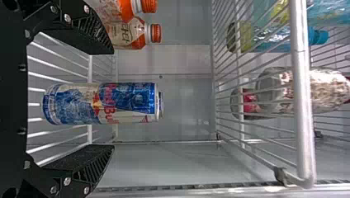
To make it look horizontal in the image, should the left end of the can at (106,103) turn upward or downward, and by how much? 0°.
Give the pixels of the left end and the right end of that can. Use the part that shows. (42,103) and (159,103)
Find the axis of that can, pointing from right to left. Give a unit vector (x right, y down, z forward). x=-1.00, y=0.00, z=-0.02
